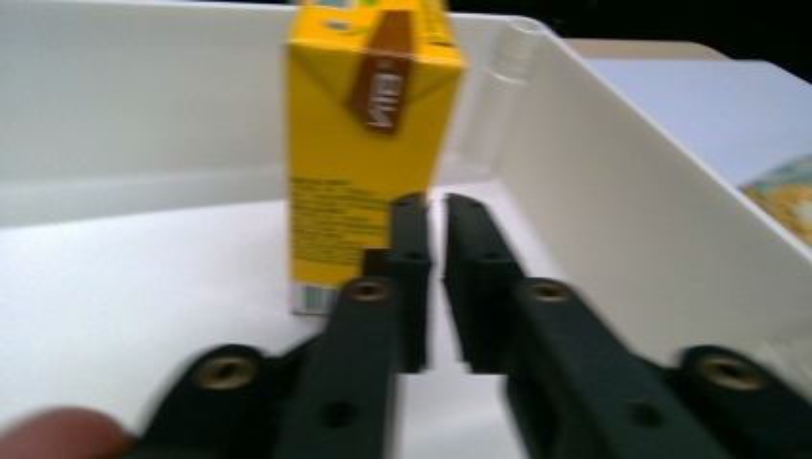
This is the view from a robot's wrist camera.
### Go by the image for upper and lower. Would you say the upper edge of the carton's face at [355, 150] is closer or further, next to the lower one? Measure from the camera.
Closer.

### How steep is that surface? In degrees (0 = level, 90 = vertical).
84°.

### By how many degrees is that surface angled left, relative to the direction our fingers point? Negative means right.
1

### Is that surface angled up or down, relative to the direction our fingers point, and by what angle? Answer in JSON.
{"direction": "down", "degrees": 23}

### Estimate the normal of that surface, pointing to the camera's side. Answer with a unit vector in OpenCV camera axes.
(-0.02, 0.65, -0.76)

